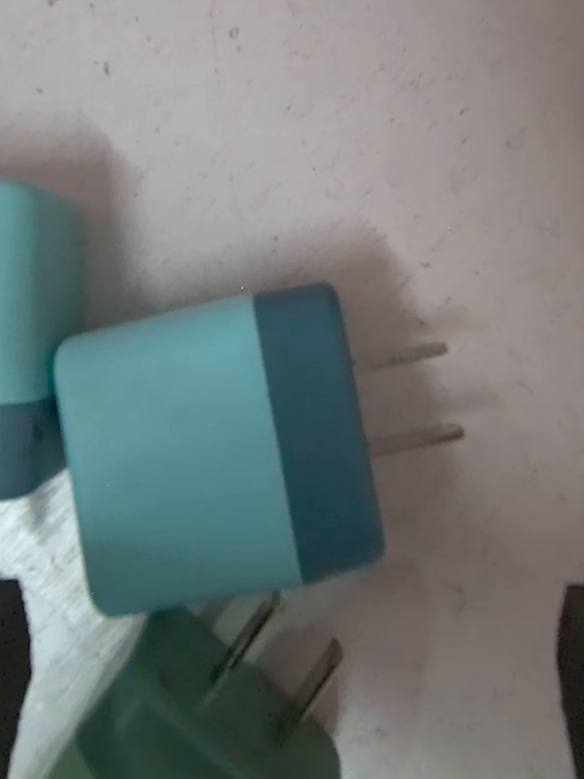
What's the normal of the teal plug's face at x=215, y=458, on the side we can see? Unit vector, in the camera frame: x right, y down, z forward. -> x=-0.05, y=0.15, z=-0.99
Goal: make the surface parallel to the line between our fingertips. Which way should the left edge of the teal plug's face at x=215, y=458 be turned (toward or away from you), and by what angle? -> turn it 1 degree toward me
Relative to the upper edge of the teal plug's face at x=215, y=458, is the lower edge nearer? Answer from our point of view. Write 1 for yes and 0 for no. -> 0
